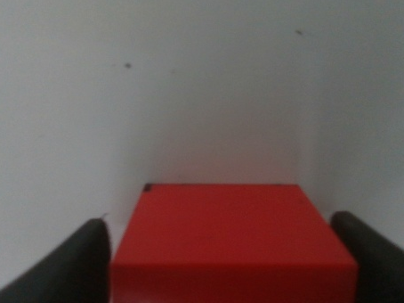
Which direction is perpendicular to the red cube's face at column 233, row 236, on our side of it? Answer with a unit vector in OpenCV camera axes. [0.03, -0.96, -0.26]
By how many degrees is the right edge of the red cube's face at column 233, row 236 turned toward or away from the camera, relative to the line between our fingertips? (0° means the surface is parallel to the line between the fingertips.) Away by 5 degrees.
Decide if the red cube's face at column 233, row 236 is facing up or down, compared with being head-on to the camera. Up.
